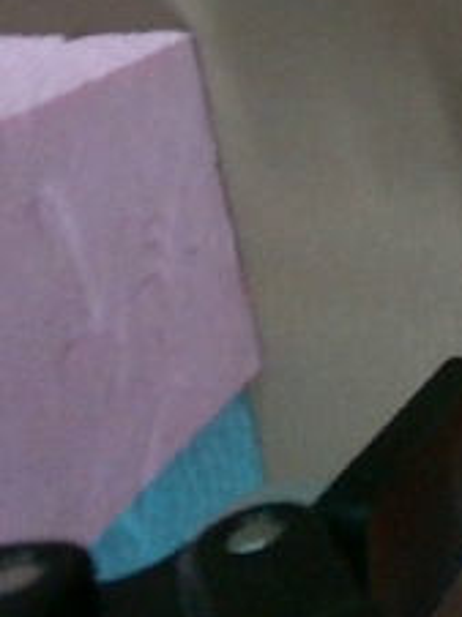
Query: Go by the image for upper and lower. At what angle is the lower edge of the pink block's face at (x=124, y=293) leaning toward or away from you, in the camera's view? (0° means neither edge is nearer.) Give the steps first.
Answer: Normal (right, down, forward): [0.84, 0.04, -0.54]
Result: away by 3°
